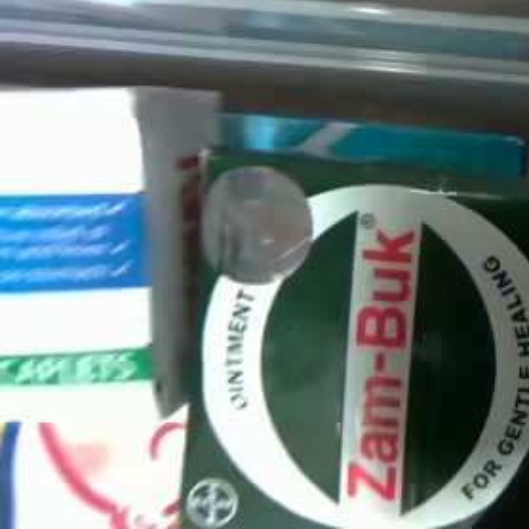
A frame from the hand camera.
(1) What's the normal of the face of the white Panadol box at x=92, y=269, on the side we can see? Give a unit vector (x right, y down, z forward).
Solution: [-0.35, 0.20, -0.91]
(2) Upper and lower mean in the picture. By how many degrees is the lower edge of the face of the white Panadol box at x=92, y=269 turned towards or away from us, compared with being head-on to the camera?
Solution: 13° away.
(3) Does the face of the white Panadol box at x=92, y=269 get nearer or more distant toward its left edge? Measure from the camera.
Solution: More distant.
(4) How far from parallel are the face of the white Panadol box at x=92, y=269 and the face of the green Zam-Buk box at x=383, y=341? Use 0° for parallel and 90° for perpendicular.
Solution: 4°.
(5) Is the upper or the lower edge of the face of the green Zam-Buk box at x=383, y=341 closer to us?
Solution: Upper.
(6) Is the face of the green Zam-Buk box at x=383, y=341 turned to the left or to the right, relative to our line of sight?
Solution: Left.
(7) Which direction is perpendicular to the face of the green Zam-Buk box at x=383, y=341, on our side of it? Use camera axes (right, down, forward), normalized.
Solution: [-0.40, 0.14, -0.91]
